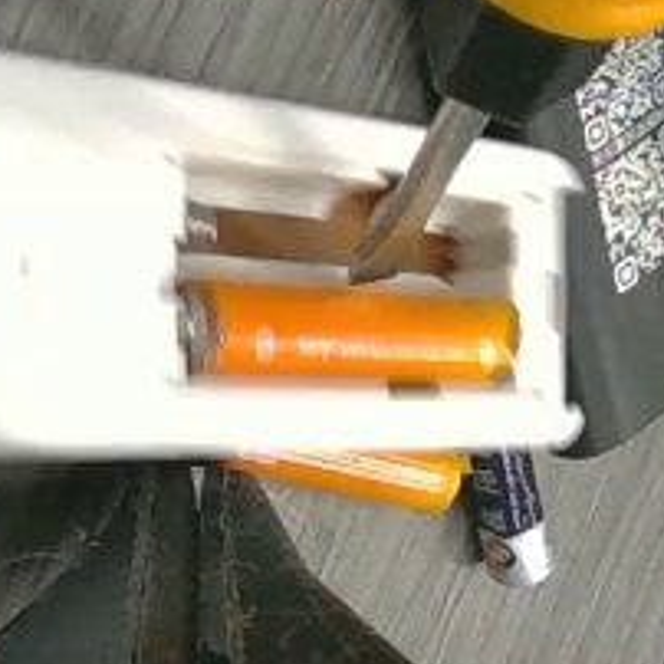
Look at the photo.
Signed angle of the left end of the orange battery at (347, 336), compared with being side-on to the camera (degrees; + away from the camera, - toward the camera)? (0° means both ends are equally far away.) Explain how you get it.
Ends: left (180, 326); right (517, 345)
Axis, right to left (right, down, forward): (-0.79, -0.05, -0.60)
Result: -39
